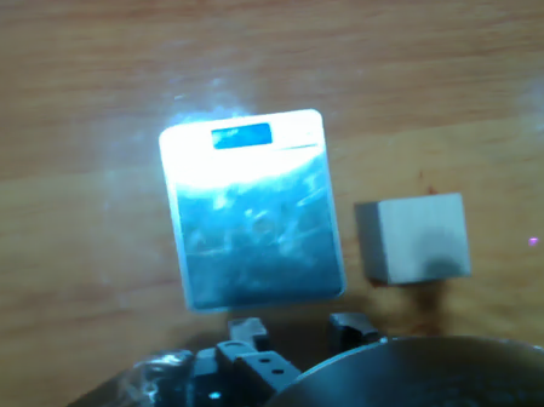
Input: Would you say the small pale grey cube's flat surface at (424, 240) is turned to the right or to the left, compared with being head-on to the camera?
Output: Right.
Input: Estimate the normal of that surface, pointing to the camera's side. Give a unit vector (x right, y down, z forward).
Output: [0.10, 0.01, -1.00]
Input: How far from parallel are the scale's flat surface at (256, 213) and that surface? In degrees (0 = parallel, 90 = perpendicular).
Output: 2°.
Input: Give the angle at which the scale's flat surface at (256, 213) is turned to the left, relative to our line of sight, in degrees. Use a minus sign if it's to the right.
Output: -4
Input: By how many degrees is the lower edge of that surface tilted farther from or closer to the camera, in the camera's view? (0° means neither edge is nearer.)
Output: 0°.
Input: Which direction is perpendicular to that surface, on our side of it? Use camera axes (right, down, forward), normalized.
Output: [0.10, -0.03, -0.99]
